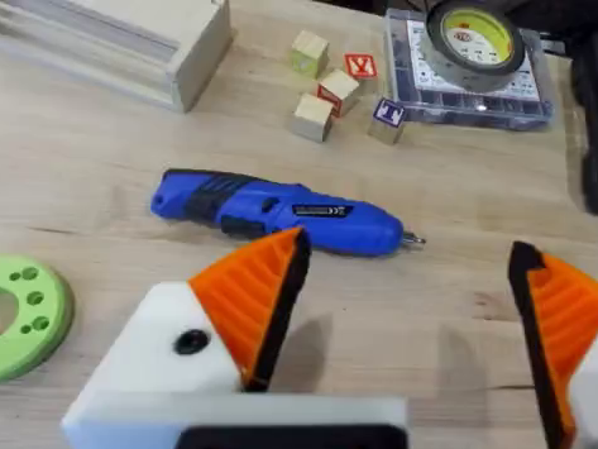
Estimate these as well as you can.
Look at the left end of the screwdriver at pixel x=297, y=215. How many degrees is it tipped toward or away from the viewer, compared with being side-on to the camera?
4° away

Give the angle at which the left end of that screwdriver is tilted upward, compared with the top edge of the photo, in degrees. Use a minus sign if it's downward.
12

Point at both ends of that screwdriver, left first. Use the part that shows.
x=154, y=184 and x=424, y=242

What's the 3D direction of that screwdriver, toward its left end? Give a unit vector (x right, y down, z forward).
(-0.97, -0.21, 0.06)

